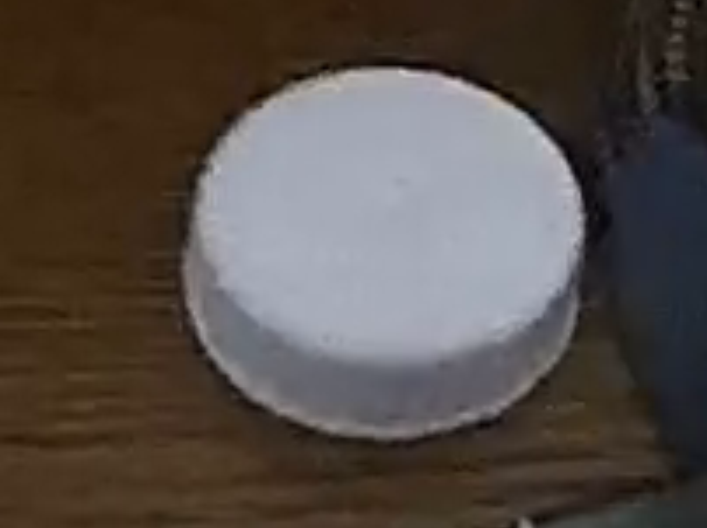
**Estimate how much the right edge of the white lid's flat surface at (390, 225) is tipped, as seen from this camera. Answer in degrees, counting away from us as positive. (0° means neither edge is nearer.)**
6

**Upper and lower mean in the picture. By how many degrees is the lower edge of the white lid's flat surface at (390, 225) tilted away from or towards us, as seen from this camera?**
36 deg towards.

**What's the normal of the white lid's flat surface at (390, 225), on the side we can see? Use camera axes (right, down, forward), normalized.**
x=0.08, y=-0.58, z=-0.81

